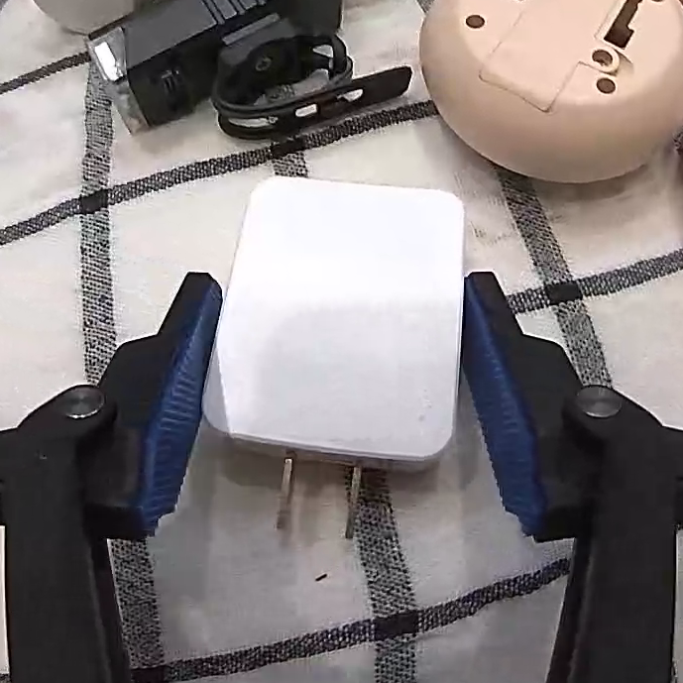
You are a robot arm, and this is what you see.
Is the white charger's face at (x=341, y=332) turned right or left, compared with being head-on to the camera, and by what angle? 1 deg left
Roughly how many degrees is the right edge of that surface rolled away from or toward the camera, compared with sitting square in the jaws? 2 deg toward
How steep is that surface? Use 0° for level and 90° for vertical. 3 deg
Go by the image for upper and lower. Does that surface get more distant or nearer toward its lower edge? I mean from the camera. nearer
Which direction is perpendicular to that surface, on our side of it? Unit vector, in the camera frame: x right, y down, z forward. x=-0.01, y=-0.27, z=-0.96
